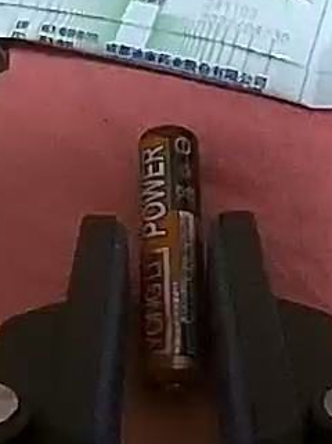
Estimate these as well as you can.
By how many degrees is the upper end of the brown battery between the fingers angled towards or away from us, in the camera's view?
29° away from us
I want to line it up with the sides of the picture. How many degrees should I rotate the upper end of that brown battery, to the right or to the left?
turn it 1° to the right
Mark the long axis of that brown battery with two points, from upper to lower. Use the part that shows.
(167, 125) and (171, 389)
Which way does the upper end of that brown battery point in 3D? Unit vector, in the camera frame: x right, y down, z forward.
(-0.01, -0.86, 0.51)
